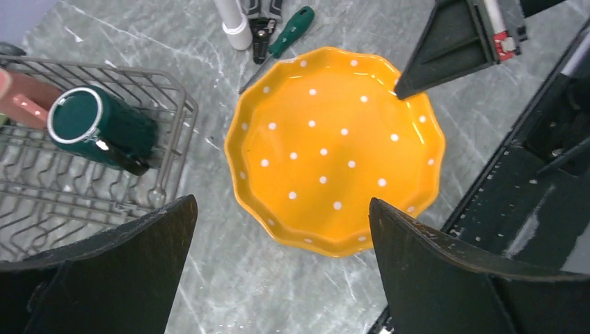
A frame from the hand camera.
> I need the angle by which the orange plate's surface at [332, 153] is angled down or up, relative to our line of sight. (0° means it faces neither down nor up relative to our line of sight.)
up by 19°
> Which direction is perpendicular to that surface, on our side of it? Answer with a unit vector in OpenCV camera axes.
(-0.03, -0.28, -0.96)
